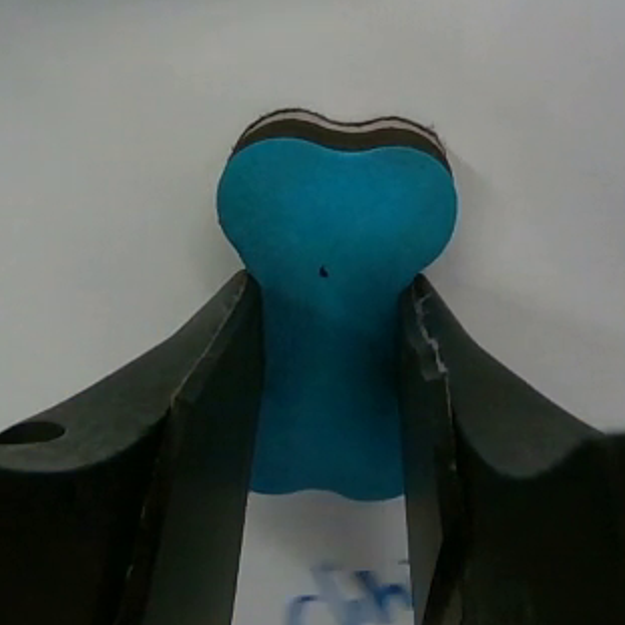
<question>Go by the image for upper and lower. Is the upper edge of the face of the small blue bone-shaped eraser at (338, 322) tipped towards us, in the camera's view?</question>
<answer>yes</answer>
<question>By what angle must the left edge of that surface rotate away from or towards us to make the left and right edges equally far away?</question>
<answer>turn it 1° towards us</answer>
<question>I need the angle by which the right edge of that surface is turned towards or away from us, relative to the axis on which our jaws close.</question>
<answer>1° away</answer>
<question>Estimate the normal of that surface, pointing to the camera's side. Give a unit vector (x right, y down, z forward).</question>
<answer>x=-0.05, y=0.51, z=-0.86</answer>
